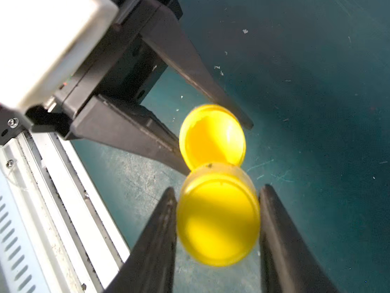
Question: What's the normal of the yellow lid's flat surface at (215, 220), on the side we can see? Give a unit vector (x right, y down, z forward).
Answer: (-0.12, 0.30, -0.95)

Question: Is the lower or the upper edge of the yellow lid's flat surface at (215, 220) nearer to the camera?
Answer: The upper edge

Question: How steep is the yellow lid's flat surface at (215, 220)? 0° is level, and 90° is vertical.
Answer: 23°

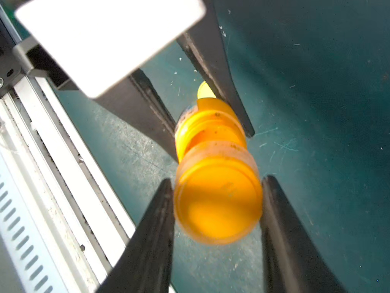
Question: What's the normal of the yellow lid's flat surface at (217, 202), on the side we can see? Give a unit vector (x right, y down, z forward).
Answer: (-0.04, 0.43, -0.90)

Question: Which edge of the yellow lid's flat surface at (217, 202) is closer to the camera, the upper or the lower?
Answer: The upper edge

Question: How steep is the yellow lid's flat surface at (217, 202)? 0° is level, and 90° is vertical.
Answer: 23°

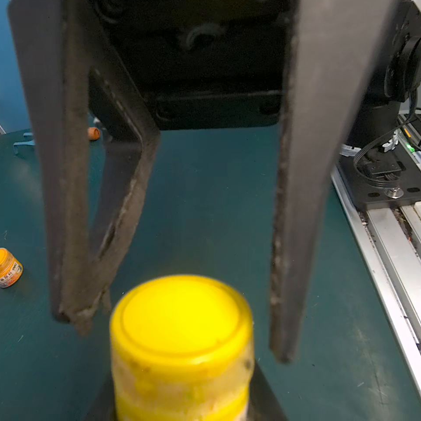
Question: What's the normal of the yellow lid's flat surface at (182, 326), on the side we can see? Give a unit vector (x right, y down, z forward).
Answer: (-0.04, -0.85, -0.52)

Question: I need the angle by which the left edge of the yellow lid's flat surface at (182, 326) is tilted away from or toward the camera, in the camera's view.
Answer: Away from the camera by 6°

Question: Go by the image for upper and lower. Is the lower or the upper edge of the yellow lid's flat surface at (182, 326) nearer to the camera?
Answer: The lower edge

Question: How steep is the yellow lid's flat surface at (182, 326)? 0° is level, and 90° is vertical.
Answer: 17°

